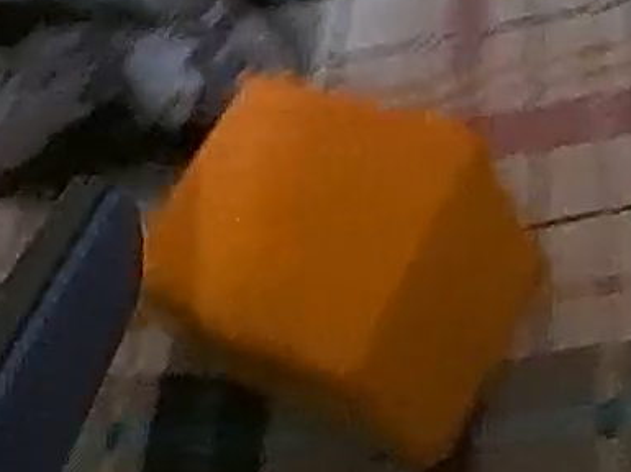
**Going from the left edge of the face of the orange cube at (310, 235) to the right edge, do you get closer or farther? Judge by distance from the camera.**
closer

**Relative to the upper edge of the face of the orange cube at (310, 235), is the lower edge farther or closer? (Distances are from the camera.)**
closer

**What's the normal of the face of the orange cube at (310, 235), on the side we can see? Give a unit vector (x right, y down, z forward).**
[-0.39, -0.45, -0.80]

